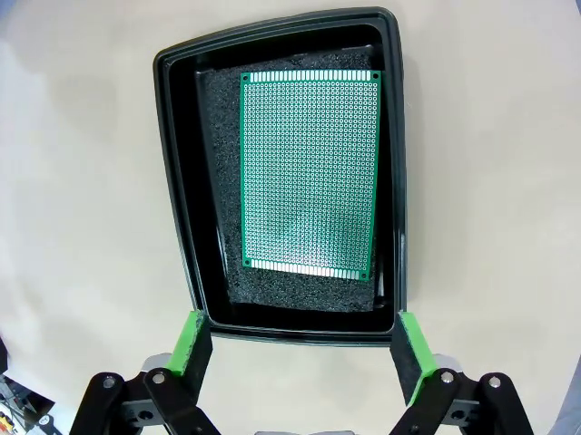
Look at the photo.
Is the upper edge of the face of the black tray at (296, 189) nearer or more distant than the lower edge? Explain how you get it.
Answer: Normal (right, down, forward): (-0.26, 0.25, -0.93)
Result: Nearer
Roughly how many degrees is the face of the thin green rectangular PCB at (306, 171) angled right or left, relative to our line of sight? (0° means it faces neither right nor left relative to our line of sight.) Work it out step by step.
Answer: Normal (right, down, forward): (-0.25, 0.25, -0.93)
Result: 12 degrees left
